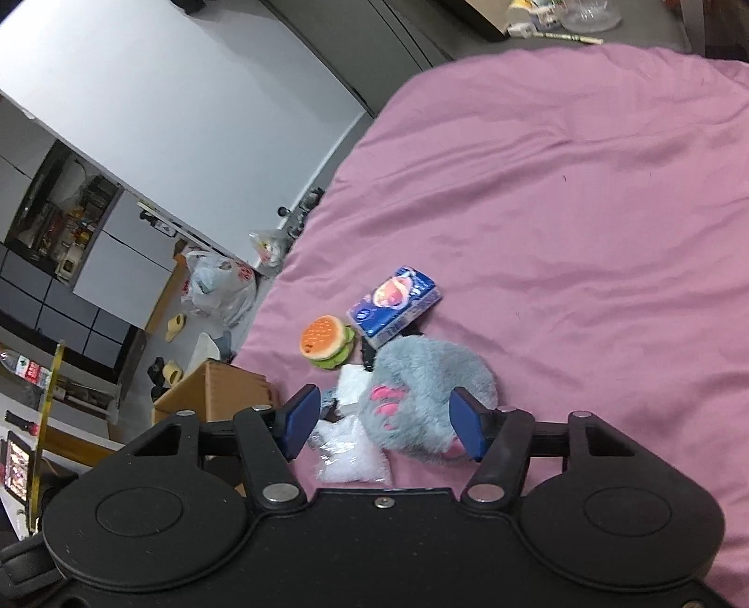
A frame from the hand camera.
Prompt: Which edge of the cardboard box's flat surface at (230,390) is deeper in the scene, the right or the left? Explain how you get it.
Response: Normal (right, down, forward): [0.70, -0.57, -0.43]
Result: right

